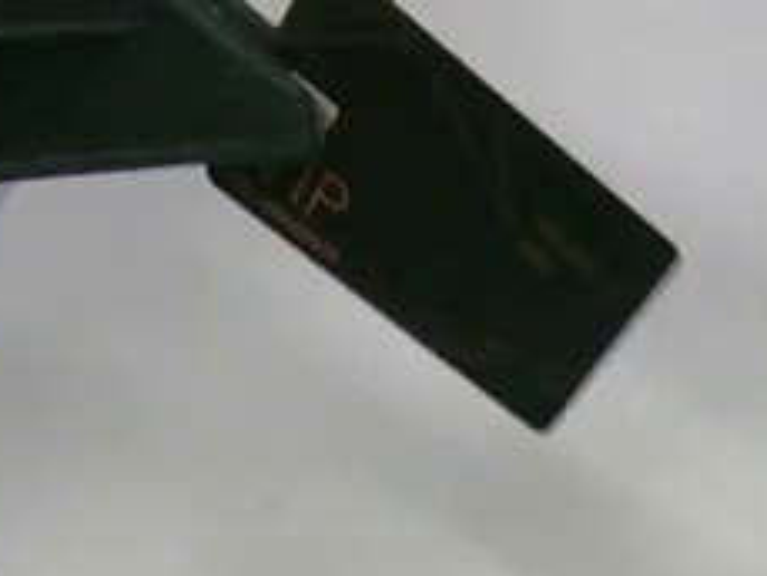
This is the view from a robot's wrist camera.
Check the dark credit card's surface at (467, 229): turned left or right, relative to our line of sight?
Left.
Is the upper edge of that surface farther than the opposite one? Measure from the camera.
No.
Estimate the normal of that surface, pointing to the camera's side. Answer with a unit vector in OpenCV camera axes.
x=-0.30, y=0.19, z=-0.93
